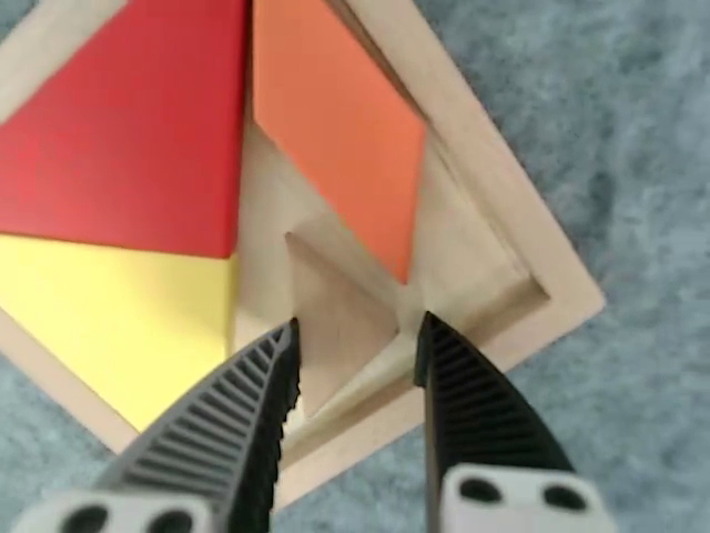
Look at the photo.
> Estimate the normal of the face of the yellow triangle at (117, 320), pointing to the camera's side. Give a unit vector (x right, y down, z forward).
[-0.01, 0.36, -0.93]
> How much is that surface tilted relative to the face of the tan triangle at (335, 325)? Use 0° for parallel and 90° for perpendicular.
6 degrees
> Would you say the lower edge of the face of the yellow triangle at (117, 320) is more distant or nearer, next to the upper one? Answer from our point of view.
more distant
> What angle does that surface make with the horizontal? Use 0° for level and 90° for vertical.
0 degrees
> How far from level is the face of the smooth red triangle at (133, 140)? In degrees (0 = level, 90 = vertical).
1 degree
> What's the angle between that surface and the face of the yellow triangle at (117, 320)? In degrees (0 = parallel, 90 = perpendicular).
1 degree
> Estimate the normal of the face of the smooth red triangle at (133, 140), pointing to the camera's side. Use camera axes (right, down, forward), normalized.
[-0.02, 0.33, -0.94]
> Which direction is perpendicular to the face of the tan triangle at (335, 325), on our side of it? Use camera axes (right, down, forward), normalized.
[0.04, 0.26, -0.96]
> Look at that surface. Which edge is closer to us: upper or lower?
the upper edge
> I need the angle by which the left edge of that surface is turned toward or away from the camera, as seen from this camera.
0 degrees
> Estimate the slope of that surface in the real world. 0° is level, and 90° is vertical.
6 degrees
